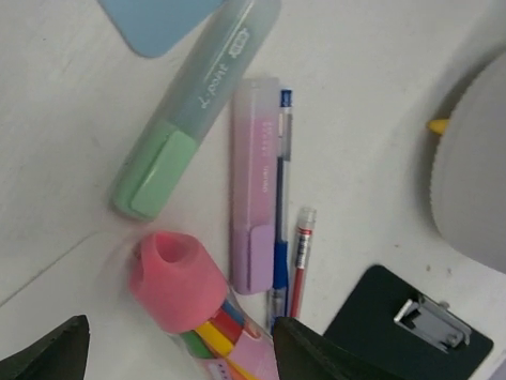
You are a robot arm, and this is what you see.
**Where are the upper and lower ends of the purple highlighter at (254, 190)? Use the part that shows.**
(259, 77) and (250, 294)

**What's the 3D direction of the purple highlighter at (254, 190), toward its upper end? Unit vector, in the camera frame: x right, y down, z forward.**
[0.03, -0.98, -0.22]

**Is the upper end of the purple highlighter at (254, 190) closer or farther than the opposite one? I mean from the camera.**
closer

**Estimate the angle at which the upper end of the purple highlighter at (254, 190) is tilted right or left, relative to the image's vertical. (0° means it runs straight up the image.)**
2° right

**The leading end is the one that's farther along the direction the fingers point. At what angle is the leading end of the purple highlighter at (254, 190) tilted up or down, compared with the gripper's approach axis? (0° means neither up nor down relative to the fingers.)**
64° up

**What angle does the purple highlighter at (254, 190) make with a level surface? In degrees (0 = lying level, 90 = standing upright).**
3°

